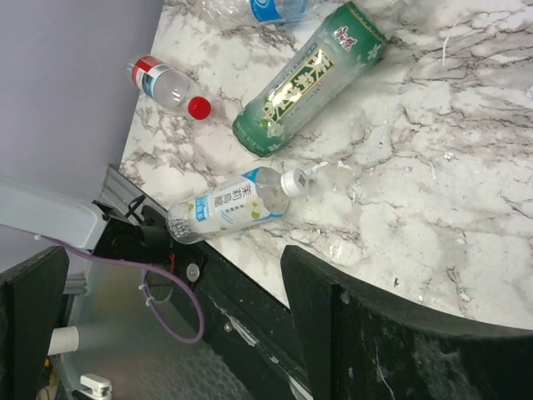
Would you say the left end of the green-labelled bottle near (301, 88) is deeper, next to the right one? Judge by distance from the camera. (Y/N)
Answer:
Y
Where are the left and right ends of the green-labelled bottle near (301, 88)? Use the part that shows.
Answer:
(243, 145) and (371, 20)
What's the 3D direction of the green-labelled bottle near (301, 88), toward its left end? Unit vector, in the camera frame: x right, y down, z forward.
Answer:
(-0.68, 0.54, 0.49)
